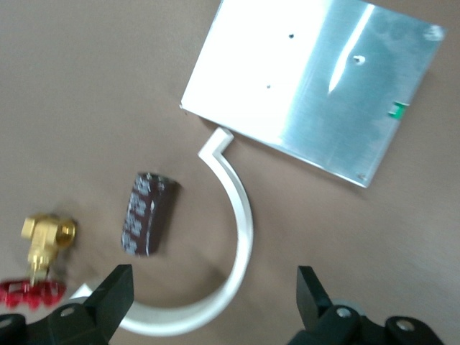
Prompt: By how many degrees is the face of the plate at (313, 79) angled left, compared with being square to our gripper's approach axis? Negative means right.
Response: 12

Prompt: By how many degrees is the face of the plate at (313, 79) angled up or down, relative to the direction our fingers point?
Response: down by 1 degree

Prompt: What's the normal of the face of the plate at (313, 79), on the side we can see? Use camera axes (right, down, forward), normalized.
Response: (-0.21, 0.10, -0.97)

